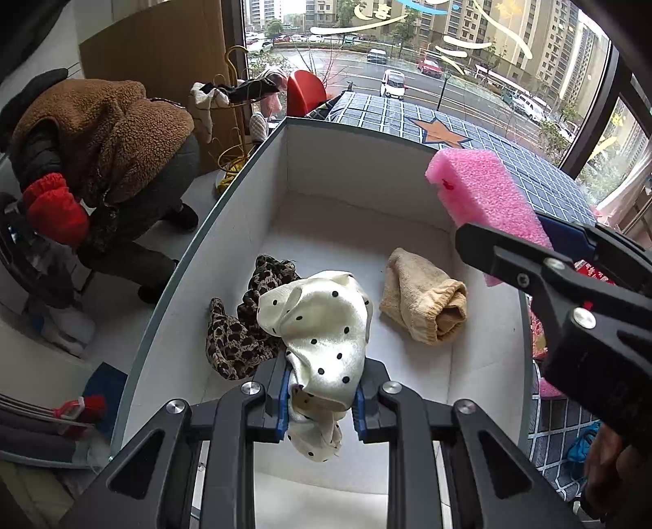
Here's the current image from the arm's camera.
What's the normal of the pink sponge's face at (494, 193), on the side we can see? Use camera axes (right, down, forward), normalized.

x=0.05, y=-0.39, z=-0.92

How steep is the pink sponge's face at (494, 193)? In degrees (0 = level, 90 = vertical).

9°

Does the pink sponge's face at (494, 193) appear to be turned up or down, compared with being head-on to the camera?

up

